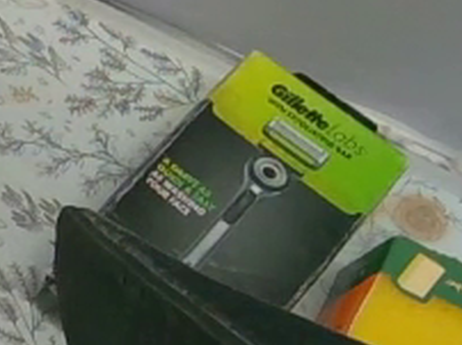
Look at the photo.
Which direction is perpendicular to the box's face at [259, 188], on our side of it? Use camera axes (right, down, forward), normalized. (0.27, -0.34, -0.90)
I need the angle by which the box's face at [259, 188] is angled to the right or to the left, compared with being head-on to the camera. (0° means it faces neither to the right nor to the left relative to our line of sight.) right by 18 degrees
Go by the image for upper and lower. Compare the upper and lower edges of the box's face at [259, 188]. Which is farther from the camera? upper
